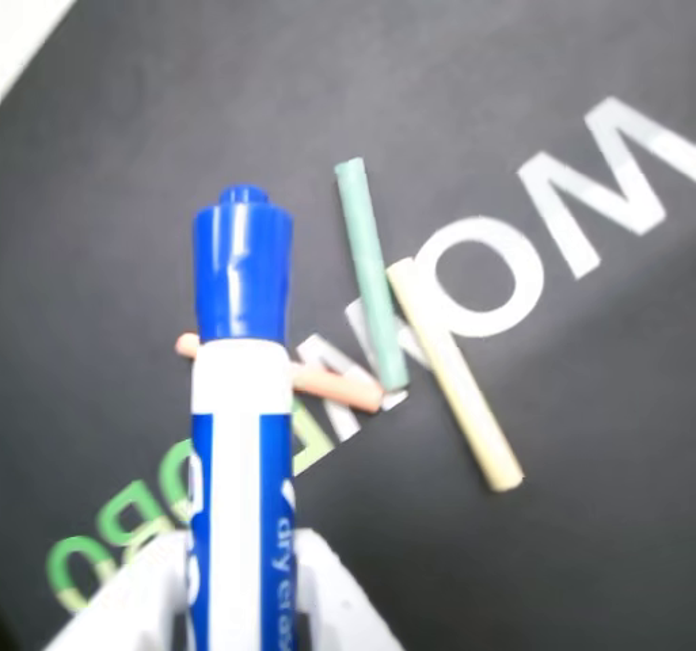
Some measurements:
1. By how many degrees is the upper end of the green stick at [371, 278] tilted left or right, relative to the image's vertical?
Left by 11 degrees
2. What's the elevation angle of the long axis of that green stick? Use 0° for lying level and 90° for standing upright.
1 degree
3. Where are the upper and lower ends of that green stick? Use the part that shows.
[348, 160] and [394, 393]
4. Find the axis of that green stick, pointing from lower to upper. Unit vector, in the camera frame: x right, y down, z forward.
x=-0.19, y=-0.98, z=-0.05
